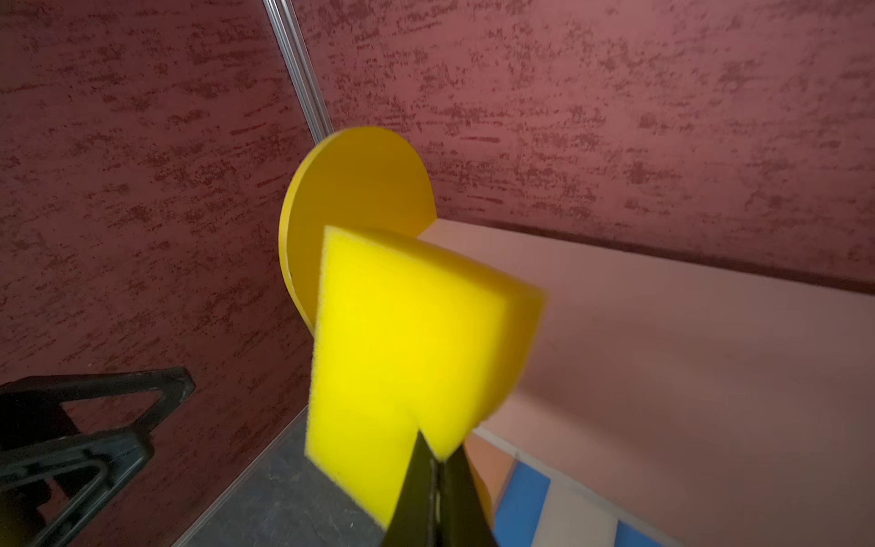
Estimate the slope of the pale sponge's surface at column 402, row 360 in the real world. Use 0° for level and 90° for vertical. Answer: 61°
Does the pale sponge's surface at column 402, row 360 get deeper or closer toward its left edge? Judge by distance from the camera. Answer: Deeper
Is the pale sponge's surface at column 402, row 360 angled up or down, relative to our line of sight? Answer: Down
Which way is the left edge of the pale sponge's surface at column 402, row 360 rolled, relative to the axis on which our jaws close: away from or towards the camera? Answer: Away
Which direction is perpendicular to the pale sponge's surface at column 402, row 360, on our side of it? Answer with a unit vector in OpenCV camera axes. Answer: [-0.59, 0.11, -0.80]
